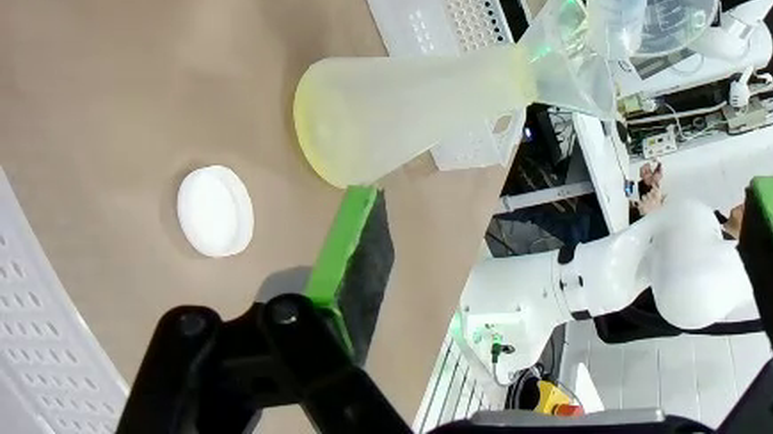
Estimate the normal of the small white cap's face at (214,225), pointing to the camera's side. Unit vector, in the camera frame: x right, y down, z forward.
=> x=0.82, y=-0.14, z=-0.55
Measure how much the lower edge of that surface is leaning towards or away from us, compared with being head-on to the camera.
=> 7° towards
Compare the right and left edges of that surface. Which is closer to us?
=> left
